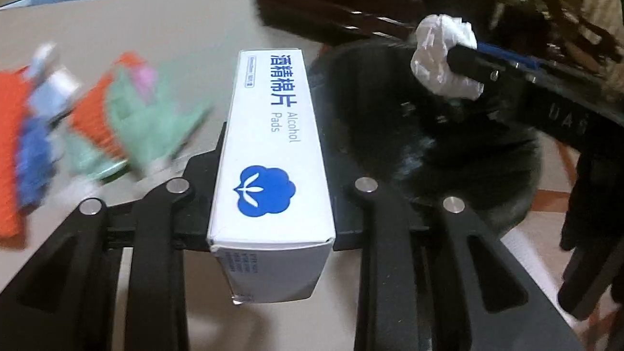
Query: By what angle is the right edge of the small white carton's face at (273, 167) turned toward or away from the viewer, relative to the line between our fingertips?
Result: Toward by 1 degree
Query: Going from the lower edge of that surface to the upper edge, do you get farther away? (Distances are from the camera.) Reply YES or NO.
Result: YES
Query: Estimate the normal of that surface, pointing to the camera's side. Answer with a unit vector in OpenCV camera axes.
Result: (0.09, -0.60, -0.79)
